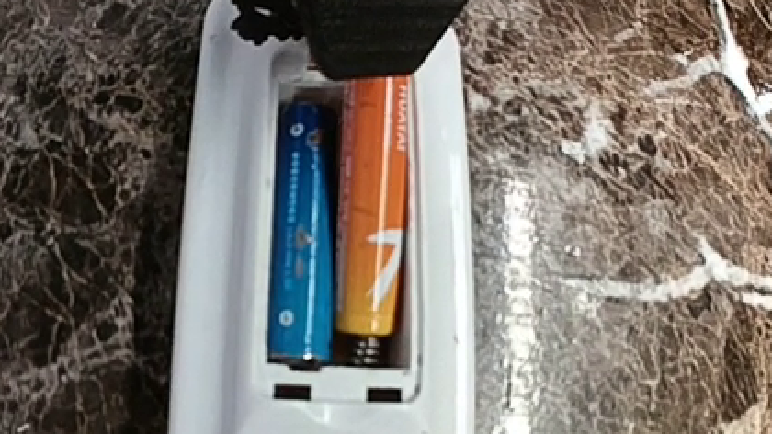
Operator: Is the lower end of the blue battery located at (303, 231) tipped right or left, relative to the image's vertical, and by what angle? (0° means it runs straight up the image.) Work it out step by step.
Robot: Ends: lower (304, 361); upper (302, 102)
Result: 0°
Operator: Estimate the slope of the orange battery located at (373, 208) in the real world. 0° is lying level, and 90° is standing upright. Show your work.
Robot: Ends: lower (365, 340); upper (378, 76)
Axis, upper to lower (right, down, forward): (-0.05, 0.98, -0.21)
Up: (0.26, -0.33, -0.91)
Result: 8°
